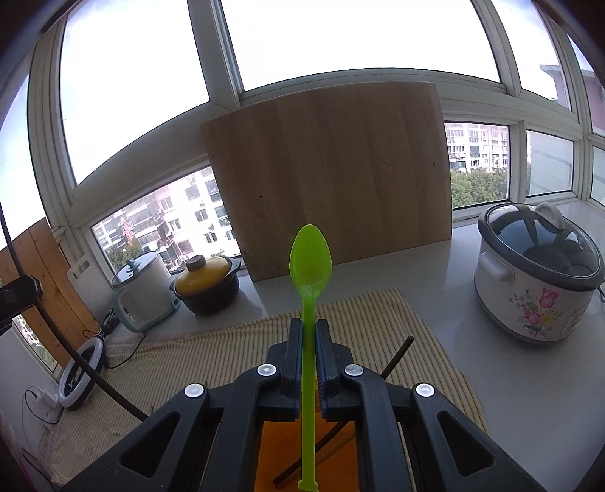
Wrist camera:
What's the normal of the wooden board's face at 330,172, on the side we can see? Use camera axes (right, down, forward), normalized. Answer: (0.01, 0.40, -0.92)
